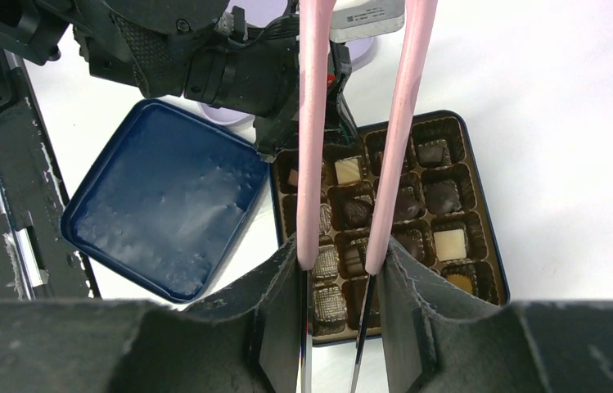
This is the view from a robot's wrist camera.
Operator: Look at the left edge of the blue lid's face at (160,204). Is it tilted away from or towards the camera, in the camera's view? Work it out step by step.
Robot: Normal (right, down, forward): (-0.17, -0.22, -0.96)
Result: away from the camera
